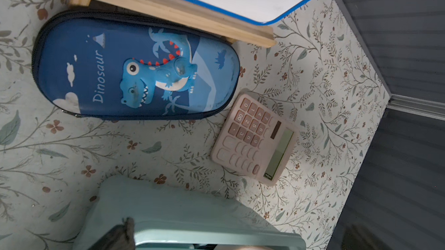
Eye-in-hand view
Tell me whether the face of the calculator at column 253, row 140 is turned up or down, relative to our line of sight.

down

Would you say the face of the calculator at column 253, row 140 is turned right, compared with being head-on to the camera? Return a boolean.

true

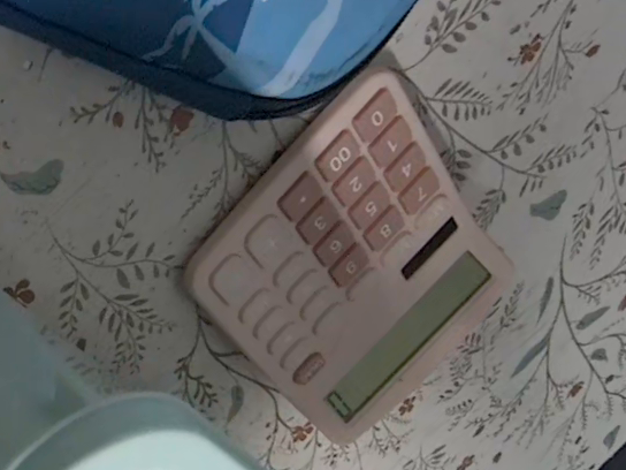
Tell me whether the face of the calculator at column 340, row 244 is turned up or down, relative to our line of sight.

down

